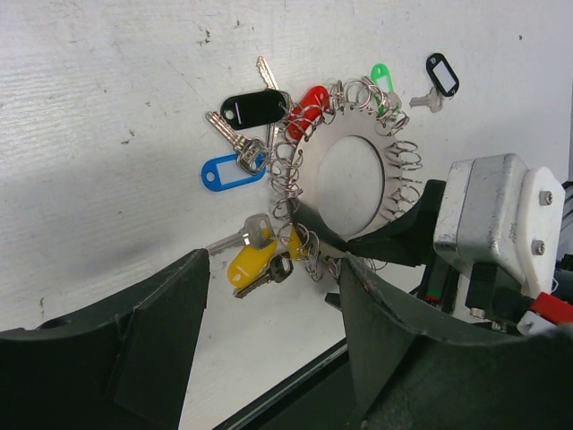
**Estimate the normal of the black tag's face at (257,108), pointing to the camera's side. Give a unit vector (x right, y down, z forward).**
x=0.52, y=0.26, z=-0.81

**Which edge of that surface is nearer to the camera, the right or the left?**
left

